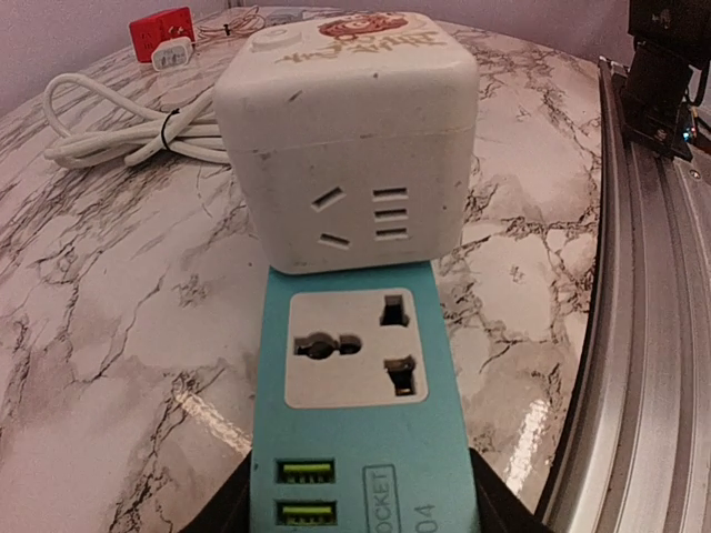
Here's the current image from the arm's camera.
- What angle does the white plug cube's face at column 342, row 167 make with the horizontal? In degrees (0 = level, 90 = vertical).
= 86°
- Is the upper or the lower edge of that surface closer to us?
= Upper
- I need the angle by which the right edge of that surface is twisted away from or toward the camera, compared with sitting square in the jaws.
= 5° away
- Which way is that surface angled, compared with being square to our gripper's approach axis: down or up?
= Down
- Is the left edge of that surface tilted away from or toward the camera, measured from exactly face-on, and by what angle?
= 3° toward
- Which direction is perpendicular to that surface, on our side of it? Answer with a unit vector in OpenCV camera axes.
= [0.07, 0.70, -0.71]
